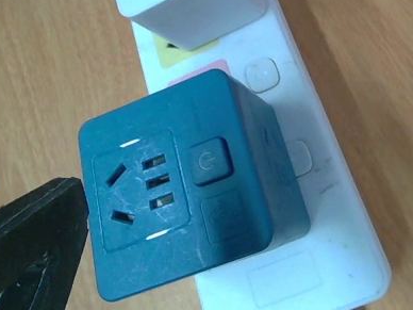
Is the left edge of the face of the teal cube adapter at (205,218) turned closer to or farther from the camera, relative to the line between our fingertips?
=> farther
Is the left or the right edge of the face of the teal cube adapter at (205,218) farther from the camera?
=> left
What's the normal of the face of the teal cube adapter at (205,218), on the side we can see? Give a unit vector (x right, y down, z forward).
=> [-0.41, -0.10, -0.91]
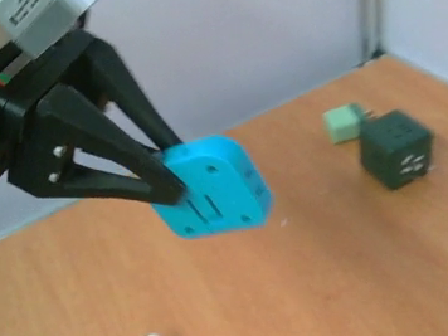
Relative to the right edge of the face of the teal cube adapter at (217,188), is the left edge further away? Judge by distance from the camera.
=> yep
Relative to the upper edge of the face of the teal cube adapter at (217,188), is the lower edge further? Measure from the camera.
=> yep
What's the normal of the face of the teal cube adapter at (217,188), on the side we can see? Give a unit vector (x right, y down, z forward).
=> [-0.28, 0.61, -0.74]
